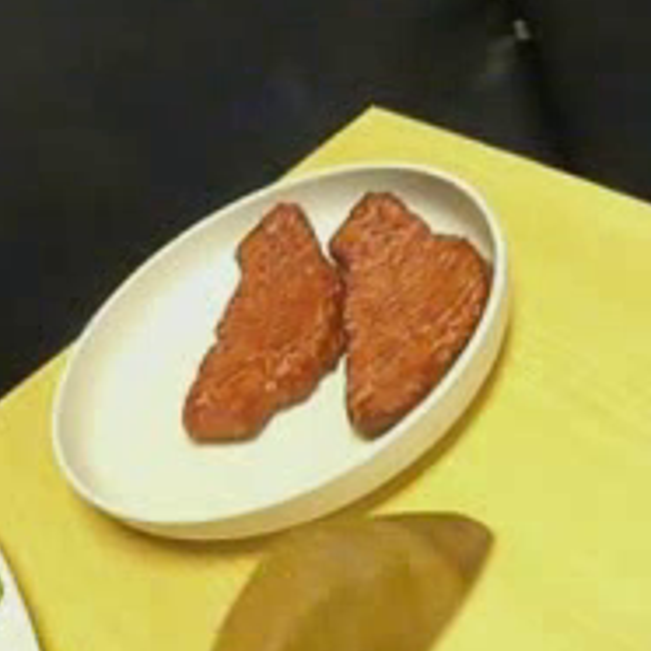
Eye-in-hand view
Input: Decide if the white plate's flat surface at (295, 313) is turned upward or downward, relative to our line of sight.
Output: Upward
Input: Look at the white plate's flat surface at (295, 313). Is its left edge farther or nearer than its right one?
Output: Farther
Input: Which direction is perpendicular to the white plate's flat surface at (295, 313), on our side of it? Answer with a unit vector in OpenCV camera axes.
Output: [-0.51, -0.59, -0.62]
